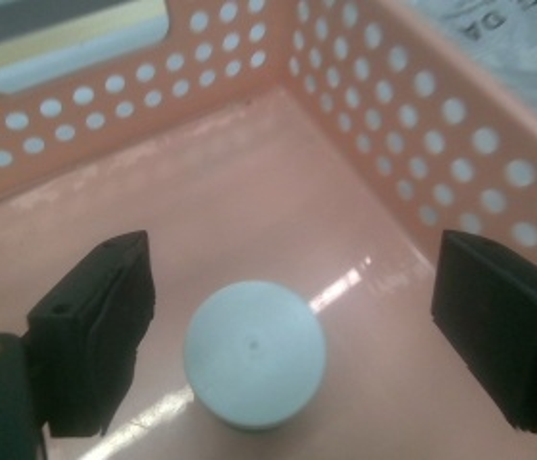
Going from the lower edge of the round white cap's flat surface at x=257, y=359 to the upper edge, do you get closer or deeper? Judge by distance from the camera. deeper
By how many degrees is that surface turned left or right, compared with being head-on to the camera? 2° right
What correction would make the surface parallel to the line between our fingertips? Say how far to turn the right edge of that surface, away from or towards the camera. turn it 1° towards the camera
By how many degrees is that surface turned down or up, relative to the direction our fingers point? 45° up
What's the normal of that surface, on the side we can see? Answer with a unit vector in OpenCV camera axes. x=0.06, y=-0.46, z=-0.89
